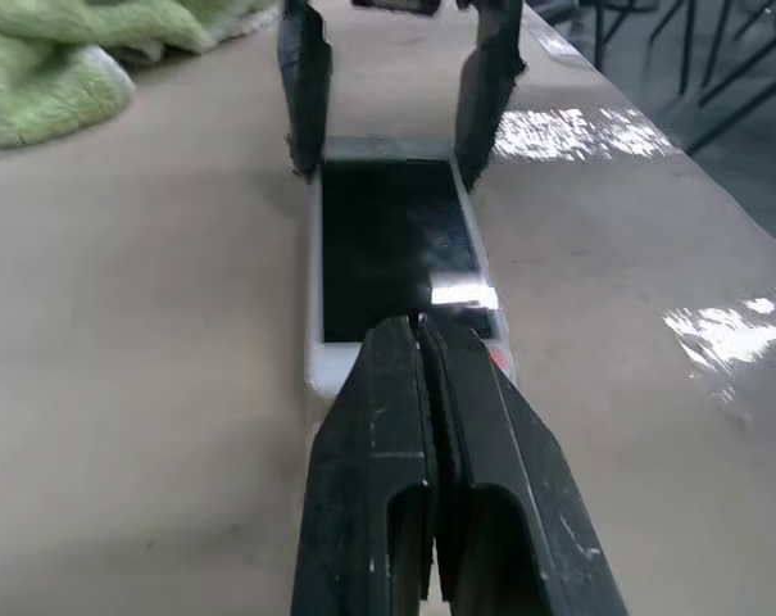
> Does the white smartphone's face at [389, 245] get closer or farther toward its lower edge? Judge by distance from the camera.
closer
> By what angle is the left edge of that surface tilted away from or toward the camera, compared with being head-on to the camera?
5° toward
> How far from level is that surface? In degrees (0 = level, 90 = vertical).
5°
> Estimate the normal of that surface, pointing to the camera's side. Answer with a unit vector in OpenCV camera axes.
[0.06, -0.61, -0.79]
